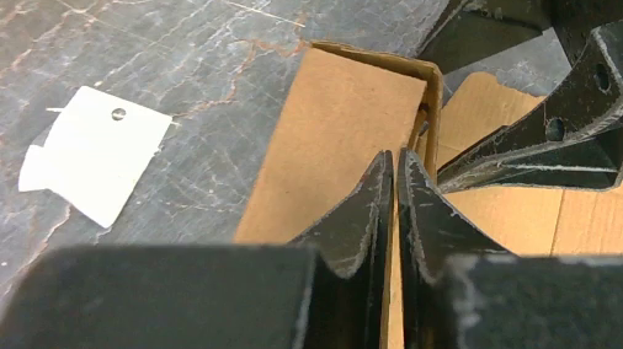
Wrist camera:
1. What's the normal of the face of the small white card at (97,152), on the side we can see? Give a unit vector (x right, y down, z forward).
x=0.04, y=-0.16, z=-0.99
